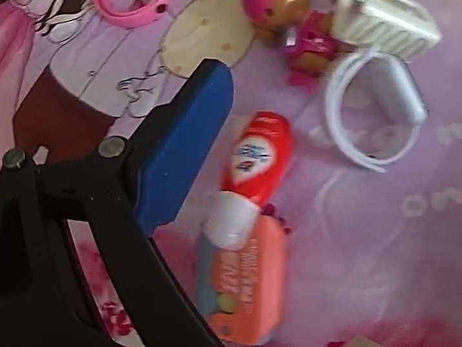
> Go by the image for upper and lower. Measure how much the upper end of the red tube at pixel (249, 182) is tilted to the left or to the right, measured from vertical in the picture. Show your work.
Ends: upper (279, 115); lower (219, 248)
Result: Right by 24°.
